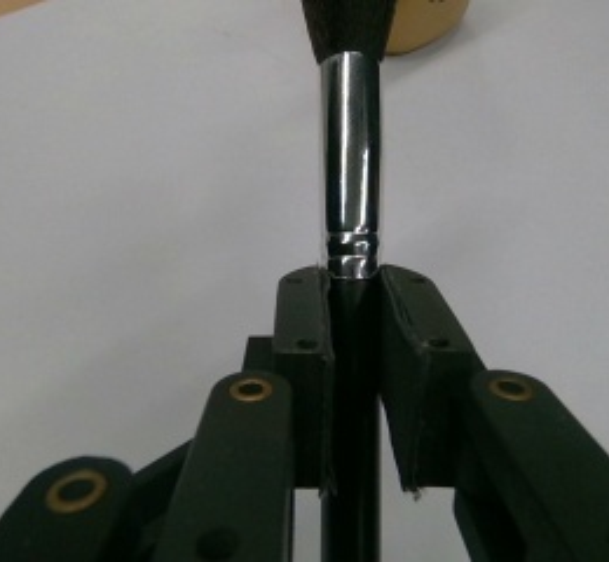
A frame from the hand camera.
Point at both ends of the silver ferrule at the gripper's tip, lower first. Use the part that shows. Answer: (350,277) and (349,52)
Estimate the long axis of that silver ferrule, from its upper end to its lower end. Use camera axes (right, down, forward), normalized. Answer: [0.01, 1.00, 0.01]
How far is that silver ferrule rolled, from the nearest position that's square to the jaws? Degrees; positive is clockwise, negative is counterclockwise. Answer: 0
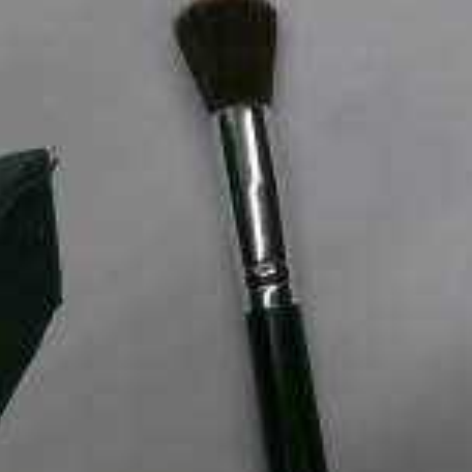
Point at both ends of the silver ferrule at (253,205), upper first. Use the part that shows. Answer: (237,106) and (270,308)
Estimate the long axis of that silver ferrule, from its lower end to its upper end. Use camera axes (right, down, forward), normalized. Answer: [-0.16, -0.97, 0.19]
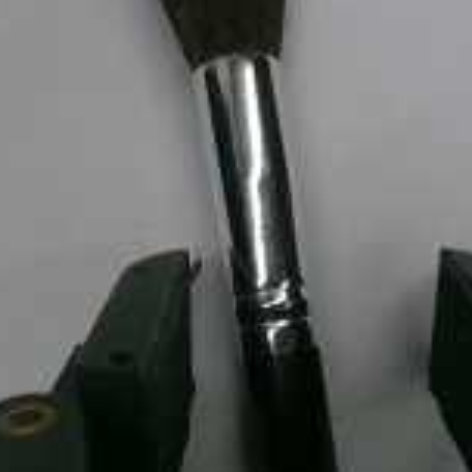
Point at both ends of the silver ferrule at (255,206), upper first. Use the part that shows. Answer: (230,56) and (279,351)
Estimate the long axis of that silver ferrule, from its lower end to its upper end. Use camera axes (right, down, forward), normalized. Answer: [-0.16, -0.98, 0.15]
